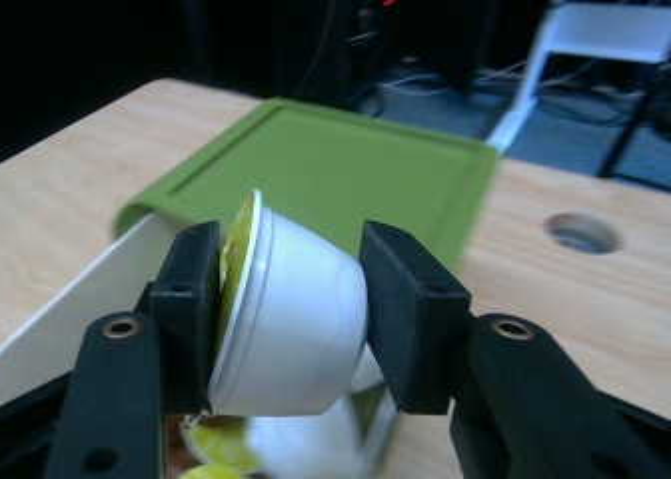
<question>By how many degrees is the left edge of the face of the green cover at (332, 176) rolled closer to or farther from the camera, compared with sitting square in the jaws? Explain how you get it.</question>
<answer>Normal (right, down, forward): x=0.06, y=-0.75, z=-0.66
Line between the fingertips: x=0.98, y=0.01, z=0.21
Result: 5° farther from the camera</answer>
